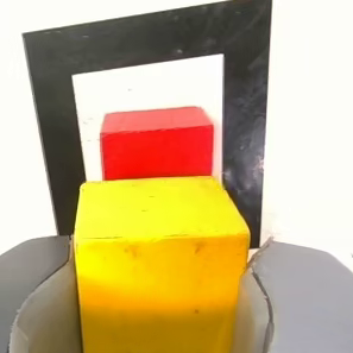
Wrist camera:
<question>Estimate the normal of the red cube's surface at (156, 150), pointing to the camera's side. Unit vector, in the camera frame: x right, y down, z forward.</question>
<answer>x=0.11, y=0.27, z=-0.96</answer>
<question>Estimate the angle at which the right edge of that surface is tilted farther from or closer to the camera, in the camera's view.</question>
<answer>4° farther</answer>
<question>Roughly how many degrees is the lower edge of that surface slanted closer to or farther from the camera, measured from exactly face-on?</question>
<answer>12° farther</answer>
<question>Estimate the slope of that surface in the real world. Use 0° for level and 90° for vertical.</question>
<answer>2°</answer>
